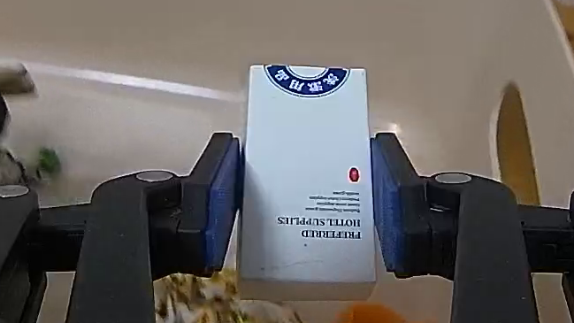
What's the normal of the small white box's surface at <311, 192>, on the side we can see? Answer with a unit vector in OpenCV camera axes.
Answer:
x=0.03, y=-0.41, z=-0.91
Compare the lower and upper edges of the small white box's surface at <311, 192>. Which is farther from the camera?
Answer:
The upper edge
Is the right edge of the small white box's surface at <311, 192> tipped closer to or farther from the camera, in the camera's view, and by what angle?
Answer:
4 degrees farther from the camera
